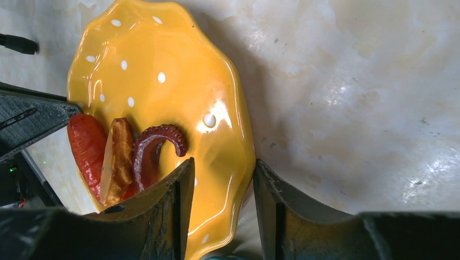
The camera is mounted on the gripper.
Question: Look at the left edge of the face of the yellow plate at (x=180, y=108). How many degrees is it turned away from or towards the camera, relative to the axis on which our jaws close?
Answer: away by 31 degrees

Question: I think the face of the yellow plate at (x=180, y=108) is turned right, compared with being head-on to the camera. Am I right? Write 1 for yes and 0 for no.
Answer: 0

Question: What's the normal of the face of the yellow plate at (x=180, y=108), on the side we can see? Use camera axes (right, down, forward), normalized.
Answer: [-0.52, 0.15, -0.84]

